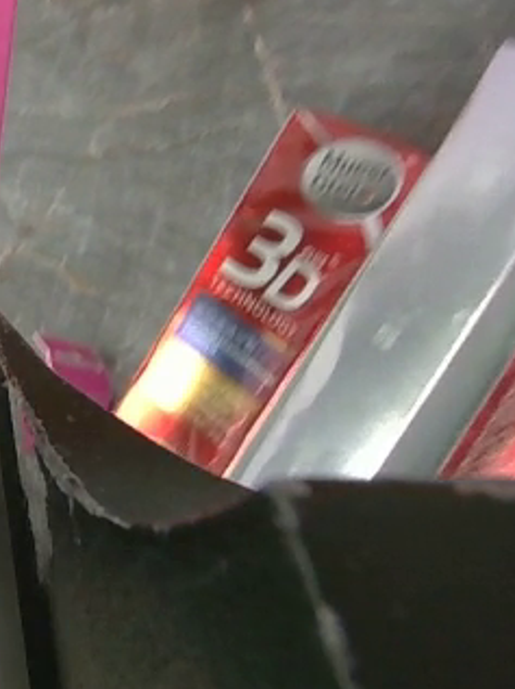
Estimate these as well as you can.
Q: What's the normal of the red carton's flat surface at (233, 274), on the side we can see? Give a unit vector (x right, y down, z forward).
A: (-0.54, -0.18, -0.82)
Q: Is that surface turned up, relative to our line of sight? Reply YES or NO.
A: YES
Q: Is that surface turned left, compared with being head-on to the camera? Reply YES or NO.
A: YES
